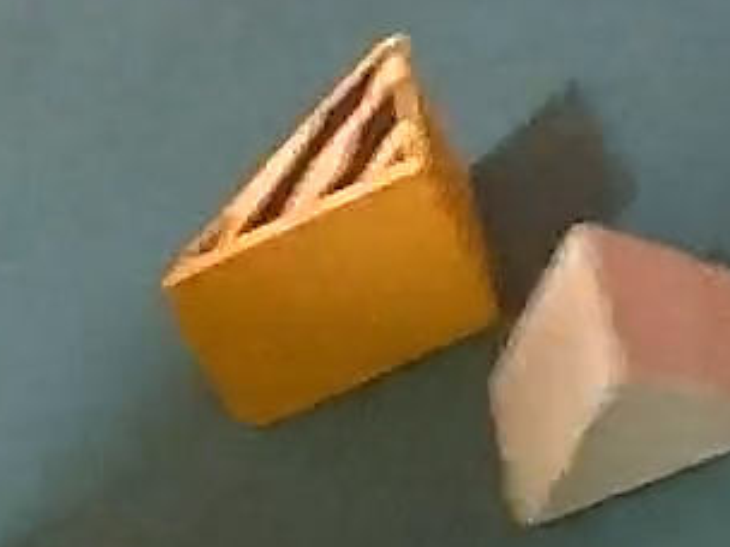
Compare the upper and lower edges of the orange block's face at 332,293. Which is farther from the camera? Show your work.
Normal (right, down, forward): [0.09, 0.58, -0.81]
Result: lower
